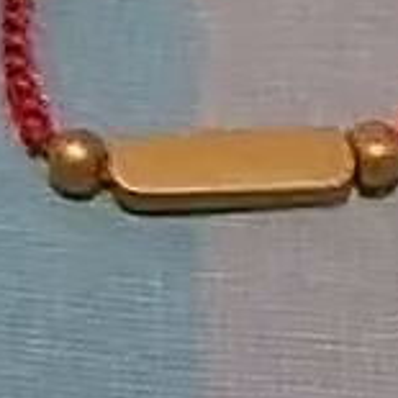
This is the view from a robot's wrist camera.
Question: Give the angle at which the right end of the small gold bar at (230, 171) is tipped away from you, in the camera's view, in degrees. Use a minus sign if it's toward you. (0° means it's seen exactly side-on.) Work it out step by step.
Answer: Ends: right (352, 163); left (108, 176)
Axis, left to right (right, down, forward): [1.00, -0.06, -0.02]
Result: 0

